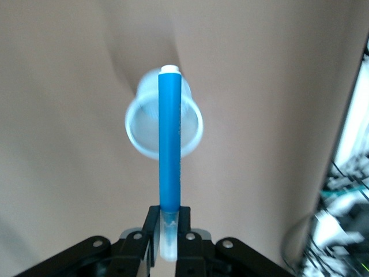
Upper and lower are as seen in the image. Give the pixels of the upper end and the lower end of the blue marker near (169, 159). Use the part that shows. (170, 65) and (169, 261)
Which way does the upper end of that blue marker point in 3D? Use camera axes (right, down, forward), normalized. (0.01, -0.99, -0.16)
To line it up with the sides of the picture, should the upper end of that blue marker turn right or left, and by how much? 0°
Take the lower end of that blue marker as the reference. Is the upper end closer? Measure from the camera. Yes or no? yes
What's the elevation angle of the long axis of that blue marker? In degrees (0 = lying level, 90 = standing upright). 23°
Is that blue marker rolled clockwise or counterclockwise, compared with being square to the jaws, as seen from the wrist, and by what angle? 2° clockwise
